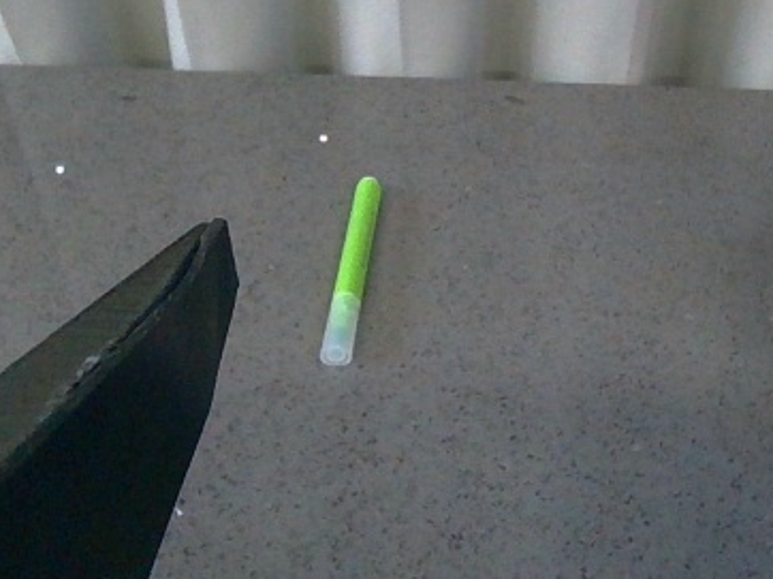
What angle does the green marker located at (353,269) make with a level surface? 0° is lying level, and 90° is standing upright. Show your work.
Ends: upper (373,178); lower (332,365)
Axis, lower to upper (right, down, forward): (0.12, -0.74, 0.66)
Up: (-0.03, -0.70, -0.71)
Result: 3 degrees
